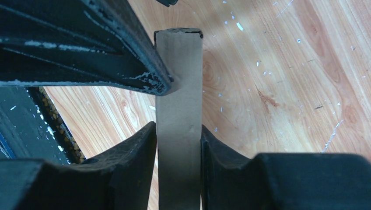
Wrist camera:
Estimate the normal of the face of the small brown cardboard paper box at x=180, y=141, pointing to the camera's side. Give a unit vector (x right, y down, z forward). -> [0.02, 0.11, -0.99]
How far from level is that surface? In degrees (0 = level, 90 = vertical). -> 8°
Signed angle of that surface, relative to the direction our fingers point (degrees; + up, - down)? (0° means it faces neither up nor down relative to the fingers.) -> 44
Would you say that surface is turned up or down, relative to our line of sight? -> Down
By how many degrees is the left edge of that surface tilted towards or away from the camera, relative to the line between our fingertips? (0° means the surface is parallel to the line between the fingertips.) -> Towards by 2°
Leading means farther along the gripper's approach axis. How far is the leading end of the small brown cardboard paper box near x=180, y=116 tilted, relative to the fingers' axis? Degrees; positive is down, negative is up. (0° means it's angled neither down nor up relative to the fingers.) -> -46
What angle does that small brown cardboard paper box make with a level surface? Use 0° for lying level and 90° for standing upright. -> 2°
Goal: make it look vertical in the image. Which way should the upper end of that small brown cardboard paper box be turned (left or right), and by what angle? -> Turn it left by 2°
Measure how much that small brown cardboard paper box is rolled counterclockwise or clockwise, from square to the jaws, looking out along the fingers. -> Clockwise by 4°
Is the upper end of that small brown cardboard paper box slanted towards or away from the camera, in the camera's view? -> Towards
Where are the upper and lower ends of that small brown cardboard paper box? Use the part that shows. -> x=184, y=27 and x=176, y=209
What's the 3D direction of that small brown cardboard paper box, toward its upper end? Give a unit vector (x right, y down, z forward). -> [0.05, -0.99, -0.12]
